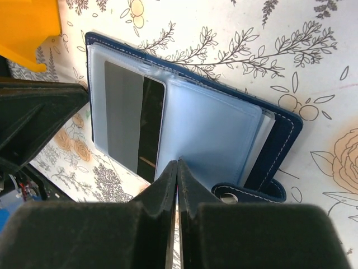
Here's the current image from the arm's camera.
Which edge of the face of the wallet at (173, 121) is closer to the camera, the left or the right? The right edge.
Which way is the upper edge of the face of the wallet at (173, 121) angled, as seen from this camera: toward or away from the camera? Toward the camera.
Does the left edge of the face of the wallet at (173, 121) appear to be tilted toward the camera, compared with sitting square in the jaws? Nope.
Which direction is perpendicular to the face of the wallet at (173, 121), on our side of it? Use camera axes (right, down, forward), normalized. x=-0.55, y=0.37, z=-0.75
